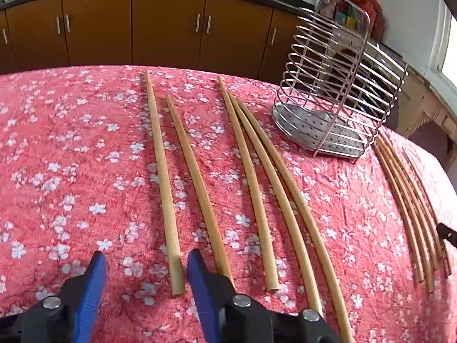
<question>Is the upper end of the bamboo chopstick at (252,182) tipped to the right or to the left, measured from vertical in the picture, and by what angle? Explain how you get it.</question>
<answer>Ends: upper (218,78); lower (272,291)
Result: to the left by 14°</answer>
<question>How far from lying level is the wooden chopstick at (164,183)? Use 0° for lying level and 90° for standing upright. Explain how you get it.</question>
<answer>Ends: upper (147,71); lower (178,295)
Axis, lower to upper (right, down, forward): [-0.28, -0.73, 0.63]
Up: [0.28, -0.69, -0.67]
Result: 0°</answer>
